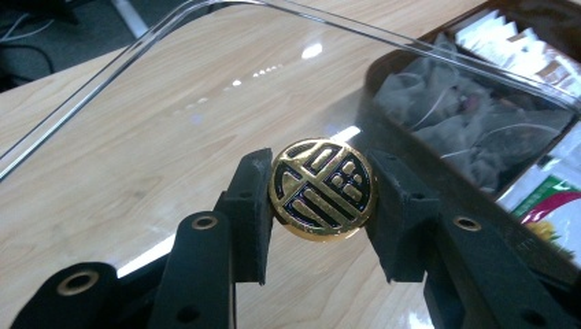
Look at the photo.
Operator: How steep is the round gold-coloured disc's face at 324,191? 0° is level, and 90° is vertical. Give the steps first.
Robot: Normal (right, down, forward): (0.00, -0.46, -0.89)
Up: (0.00, -0.54, -0.84)
Result: 6°
